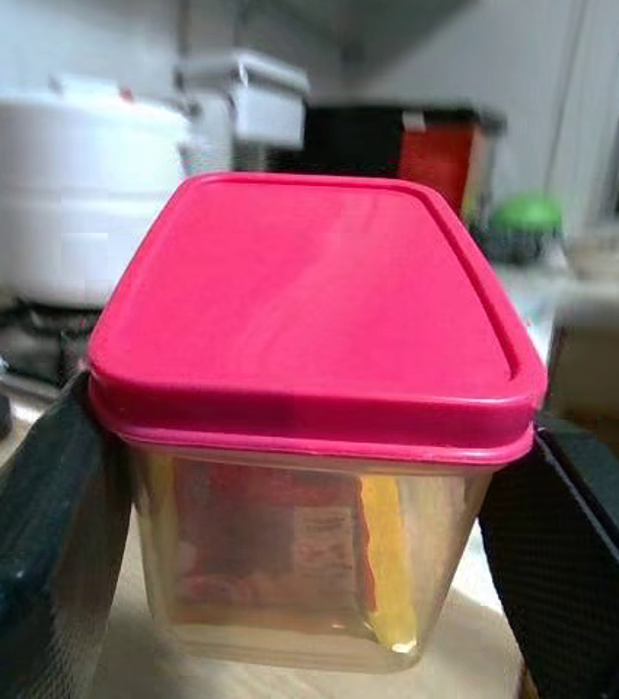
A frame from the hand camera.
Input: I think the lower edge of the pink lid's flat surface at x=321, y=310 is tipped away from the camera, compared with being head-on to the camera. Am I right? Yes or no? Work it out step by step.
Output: Normal (right, down, forward): x=0.07, y=-0.85, z=-0.53
Result: no
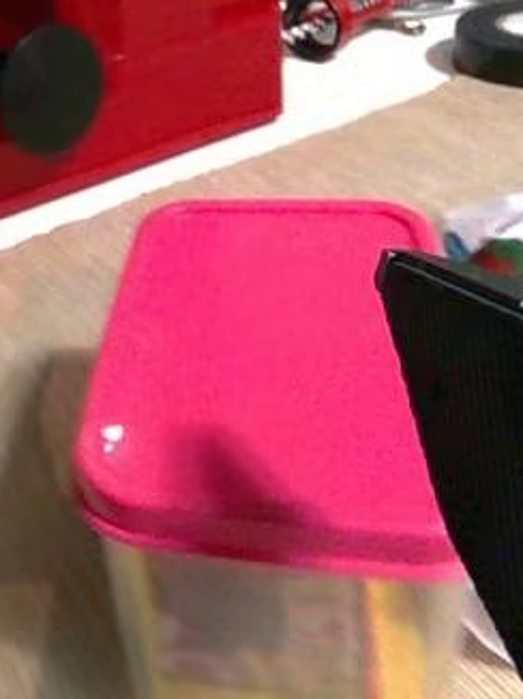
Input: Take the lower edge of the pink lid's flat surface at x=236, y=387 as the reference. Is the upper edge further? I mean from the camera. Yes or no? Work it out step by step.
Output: Normal (right, down, forward): x=0.00, y=-0.74, z=-0.68
Result: yes
